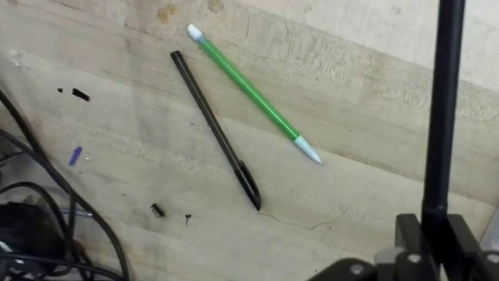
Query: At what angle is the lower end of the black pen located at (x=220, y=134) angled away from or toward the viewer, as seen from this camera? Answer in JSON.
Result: {"direction": "away", "degrees": 5}
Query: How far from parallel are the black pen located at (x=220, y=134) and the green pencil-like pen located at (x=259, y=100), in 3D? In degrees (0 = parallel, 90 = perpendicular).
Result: 19 degrees
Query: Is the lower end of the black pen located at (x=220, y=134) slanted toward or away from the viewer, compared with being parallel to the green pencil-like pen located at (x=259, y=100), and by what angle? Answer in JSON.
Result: {"direction": "away", "degrees": 9}
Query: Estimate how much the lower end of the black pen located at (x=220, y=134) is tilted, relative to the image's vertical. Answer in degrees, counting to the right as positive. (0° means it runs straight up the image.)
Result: 30
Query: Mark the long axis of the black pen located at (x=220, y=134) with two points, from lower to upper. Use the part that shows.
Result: (x=262, y=208) and (x=172, y=51)
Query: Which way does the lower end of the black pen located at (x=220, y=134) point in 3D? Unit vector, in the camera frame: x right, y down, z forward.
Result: [0.46, 0.88, 0.13]
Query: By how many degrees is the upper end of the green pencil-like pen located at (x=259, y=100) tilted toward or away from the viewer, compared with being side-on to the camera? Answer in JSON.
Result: {"direction": "away", "degrees": 4}
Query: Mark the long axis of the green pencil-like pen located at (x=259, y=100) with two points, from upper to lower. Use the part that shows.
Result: (x=187, y=26) and (x=322, y=164)
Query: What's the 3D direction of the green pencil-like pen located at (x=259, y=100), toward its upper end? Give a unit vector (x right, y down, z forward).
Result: [-0.71, -0.71, 0.02]
